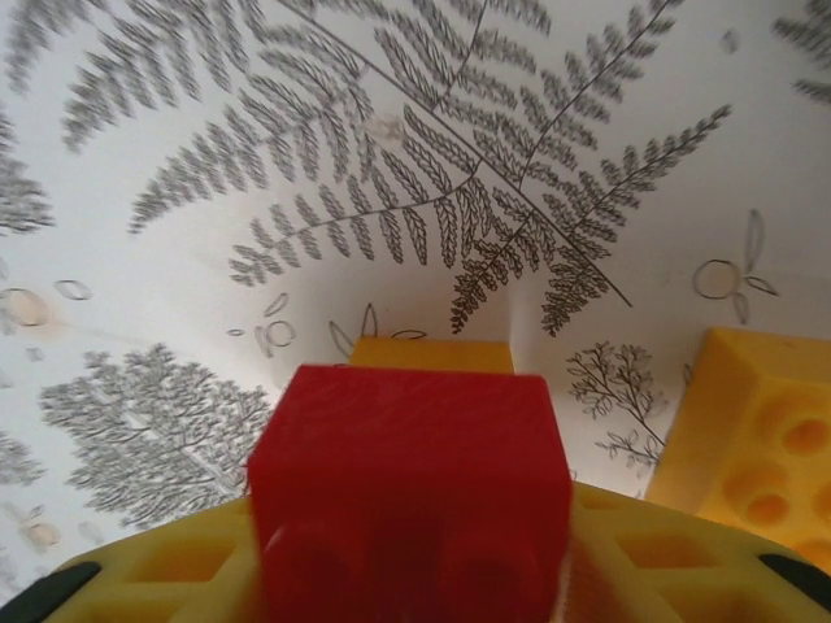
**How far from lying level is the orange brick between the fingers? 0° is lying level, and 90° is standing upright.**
1°

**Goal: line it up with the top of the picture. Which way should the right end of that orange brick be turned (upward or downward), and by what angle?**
turn it up by 3°

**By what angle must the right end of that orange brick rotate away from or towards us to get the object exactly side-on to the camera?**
turn it away from us by 3°

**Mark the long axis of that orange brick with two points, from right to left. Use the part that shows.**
514,358 and 349,350

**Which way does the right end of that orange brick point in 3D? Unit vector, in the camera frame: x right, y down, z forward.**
(0.99, 0.04, -0.09)

